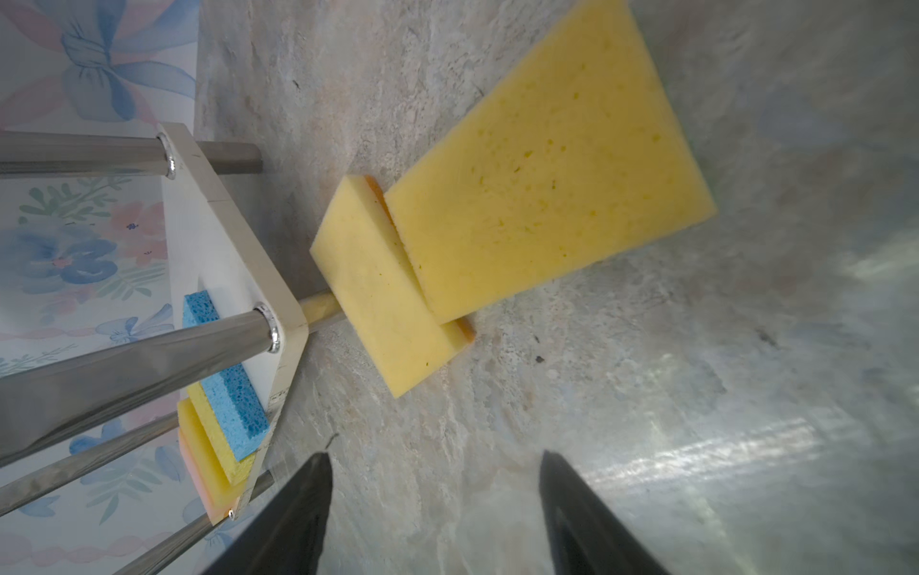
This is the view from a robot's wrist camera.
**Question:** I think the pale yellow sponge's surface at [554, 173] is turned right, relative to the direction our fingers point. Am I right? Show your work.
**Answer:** Normal (right, down, forward): [-0.58, 0.29, -0.76]
Fingers: [-0.08, -0.45, 0.89]
Result: no

